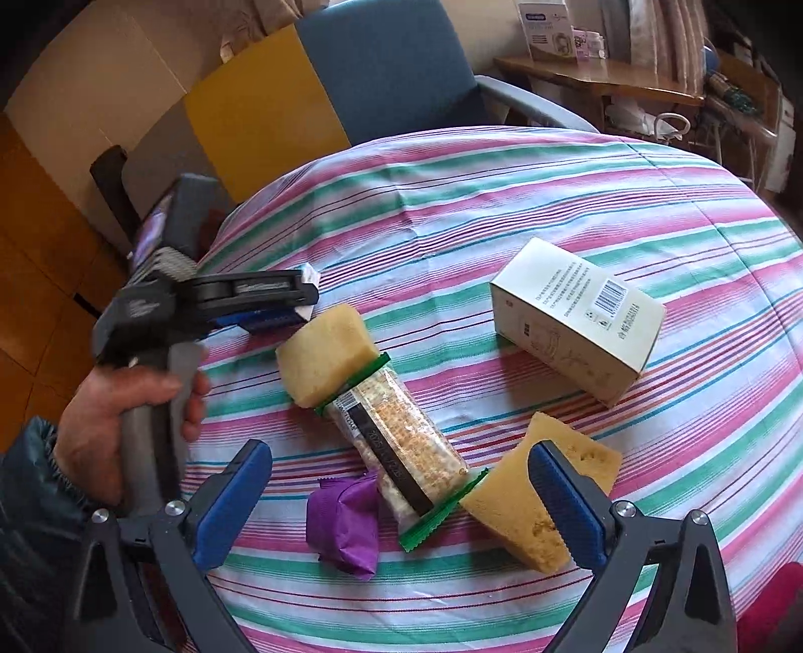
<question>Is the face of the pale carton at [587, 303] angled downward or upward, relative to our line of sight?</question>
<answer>upward</answer>
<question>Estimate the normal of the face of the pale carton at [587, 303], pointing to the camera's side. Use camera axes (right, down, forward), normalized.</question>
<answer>(-0.33, -0.53, -0.78)</answer>
